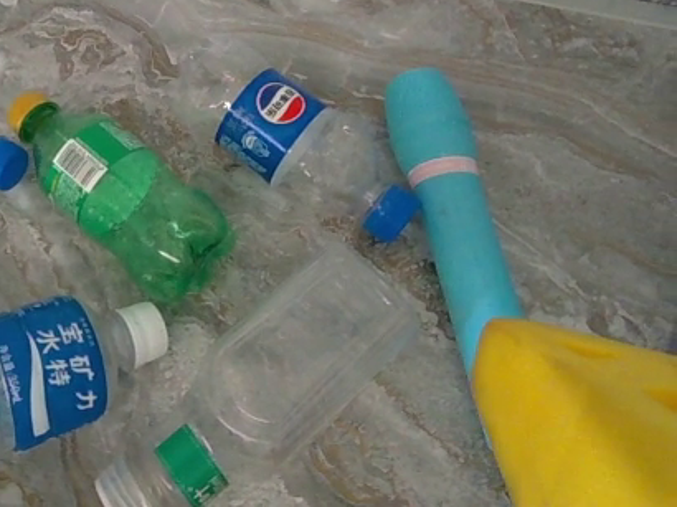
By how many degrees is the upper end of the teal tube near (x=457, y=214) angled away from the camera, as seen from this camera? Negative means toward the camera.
17
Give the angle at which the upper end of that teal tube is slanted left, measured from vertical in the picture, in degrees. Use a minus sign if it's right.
17
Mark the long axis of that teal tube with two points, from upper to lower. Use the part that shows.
(x=414, y=69) and (x=505, y=375)
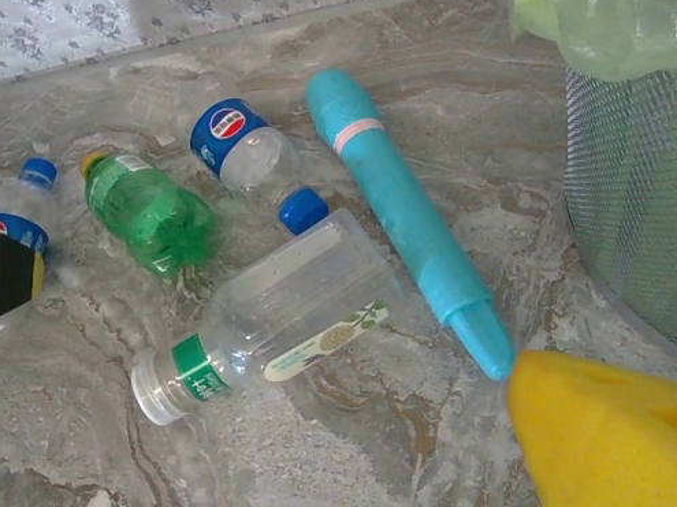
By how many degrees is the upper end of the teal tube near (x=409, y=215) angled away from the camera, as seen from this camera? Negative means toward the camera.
29
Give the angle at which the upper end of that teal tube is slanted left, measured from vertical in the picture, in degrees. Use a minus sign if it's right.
31
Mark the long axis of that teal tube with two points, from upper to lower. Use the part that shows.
(x=322, y=71) and (x=506, y=378)
